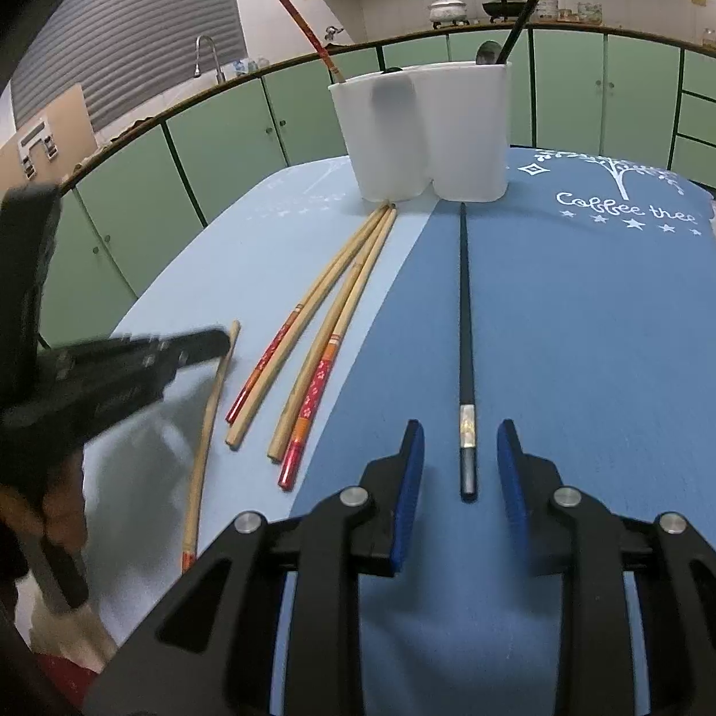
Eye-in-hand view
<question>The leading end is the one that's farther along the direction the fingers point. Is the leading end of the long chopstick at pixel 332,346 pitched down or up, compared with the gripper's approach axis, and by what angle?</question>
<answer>Up by 34 degrees</answer>
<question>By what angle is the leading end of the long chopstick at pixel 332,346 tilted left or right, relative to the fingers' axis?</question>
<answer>Right by 6 degrees</answer>
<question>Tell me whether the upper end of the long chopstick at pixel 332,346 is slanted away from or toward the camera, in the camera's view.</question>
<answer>Away from the camera</answer>
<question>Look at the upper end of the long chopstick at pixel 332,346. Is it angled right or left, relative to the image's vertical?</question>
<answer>Right</answer>
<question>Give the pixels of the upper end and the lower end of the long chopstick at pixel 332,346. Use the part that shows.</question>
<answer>397,209 and 283,489</answer>
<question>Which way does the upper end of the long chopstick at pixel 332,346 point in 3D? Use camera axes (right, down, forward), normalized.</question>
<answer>x=0.27, y=-0.77, z=0.58</answer>
